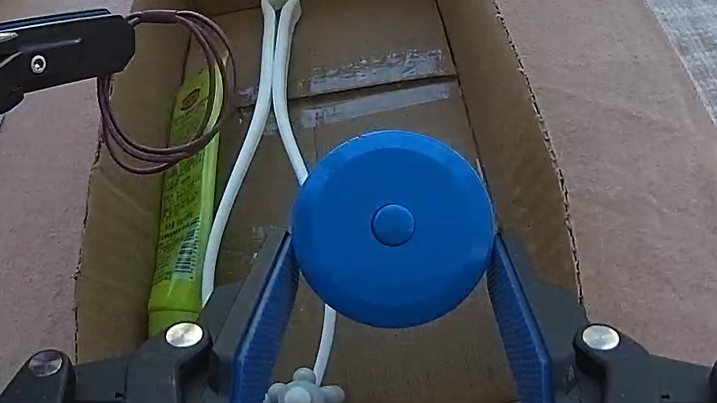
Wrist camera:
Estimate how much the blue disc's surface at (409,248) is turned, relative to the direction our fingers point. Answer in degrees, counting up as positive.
34

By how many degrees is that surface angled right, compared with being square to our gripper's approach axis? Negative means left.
-4

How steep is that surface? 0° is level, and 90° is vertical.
14°.

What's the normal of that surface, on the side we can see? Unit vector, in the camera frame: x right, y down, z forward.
x=-0.12, y=-0.17, z=-0.98

